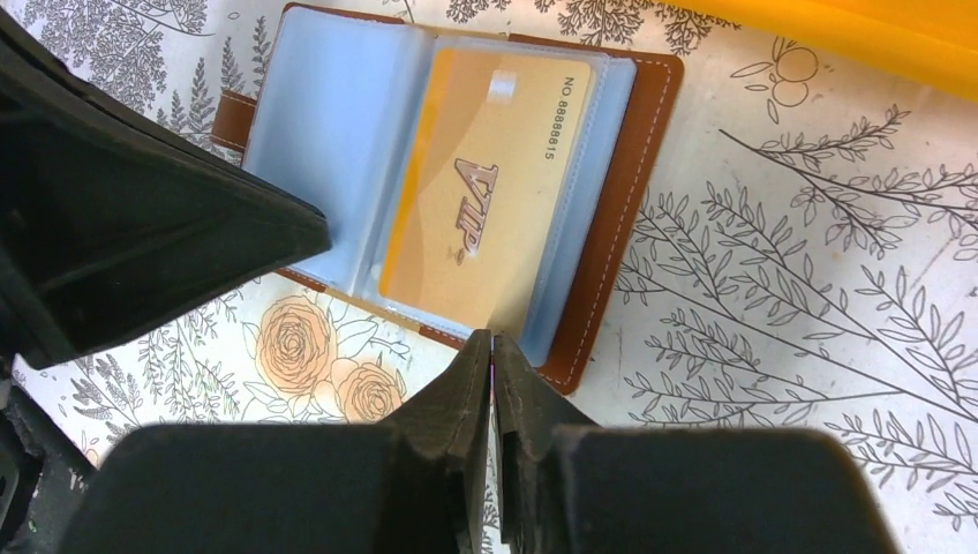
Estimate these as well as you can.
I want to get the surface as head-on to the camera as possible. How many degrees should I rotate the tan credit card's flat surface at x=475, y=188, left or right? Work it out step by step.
Normal (right, down, forward): [-0.38, -0.05, -0.92]
Result: turn it right by 24°

